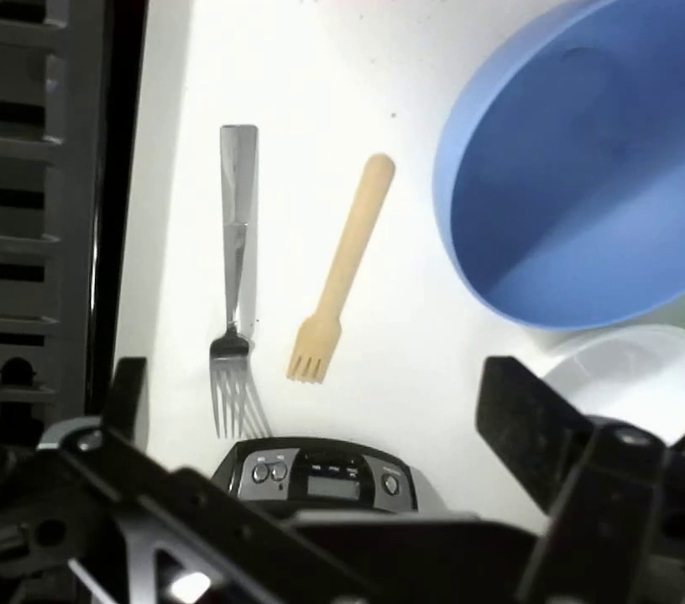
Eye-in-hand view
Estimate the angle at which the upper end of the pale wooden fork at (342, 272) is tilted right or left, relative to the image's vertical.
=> 20 deg right
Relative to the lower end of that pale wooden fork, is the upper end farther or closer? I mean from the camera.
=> Closer
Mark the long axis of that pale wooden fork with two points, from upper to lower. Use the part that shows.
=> (386, 154) and (301, 383)
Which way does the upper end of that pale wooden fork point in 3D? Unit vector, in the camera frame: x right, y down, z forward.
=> [0.31, -0.84, -0.45]
